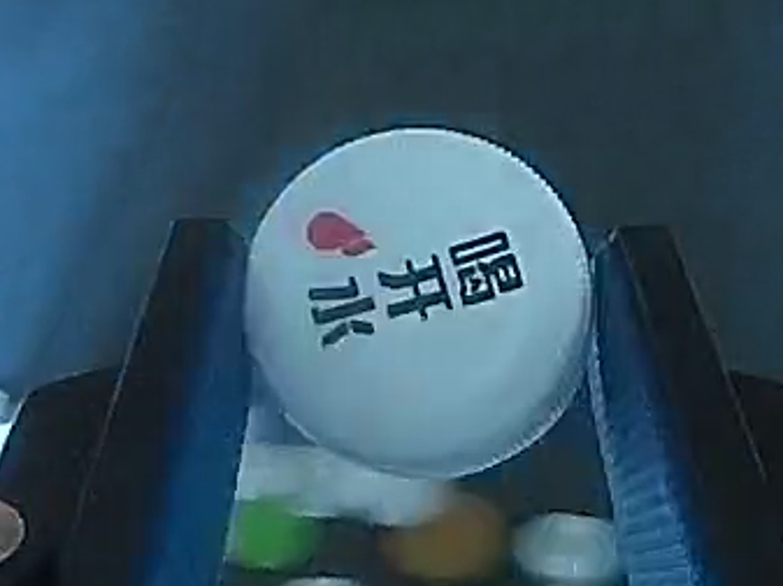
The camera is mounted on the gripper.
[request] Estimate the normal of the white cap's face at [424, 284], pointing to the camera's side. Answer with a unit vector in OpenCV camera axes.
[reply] [-0.08, -0.36, -0.93]
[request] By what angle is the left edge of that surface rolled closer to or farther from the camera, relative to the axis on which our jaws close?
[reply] Farther by 4°.
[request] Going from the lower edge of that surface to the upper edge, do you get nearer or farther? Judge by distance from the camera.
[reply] Farther.
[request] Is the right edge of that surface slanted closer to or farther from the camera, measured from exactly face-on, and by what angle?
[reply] Closer by 4°.
